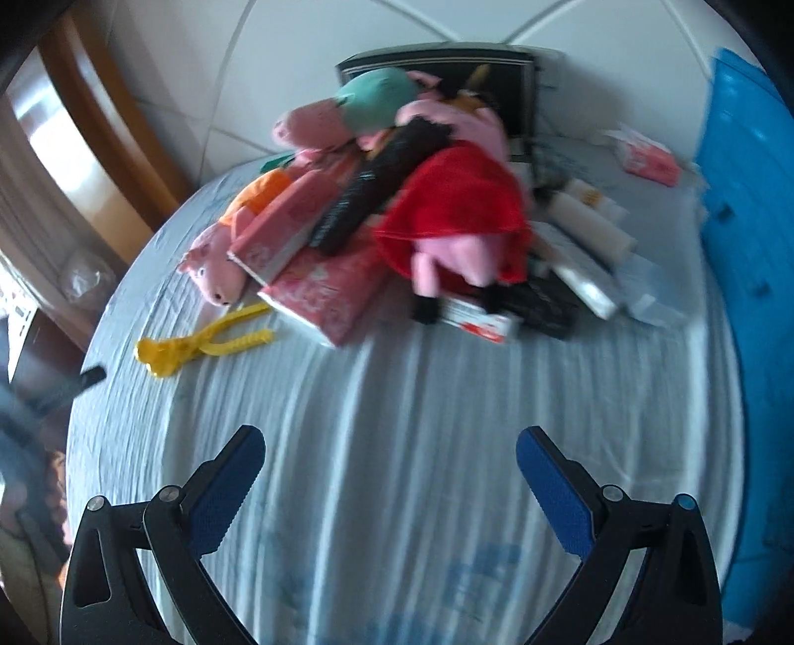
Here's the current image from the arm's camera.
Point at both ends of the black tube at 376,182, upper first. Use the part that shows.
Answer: 439,117 and 317,252
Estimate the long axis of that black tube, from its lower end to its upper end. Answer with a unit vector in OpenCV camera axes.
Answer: [0.67, -0.63, -0.39]
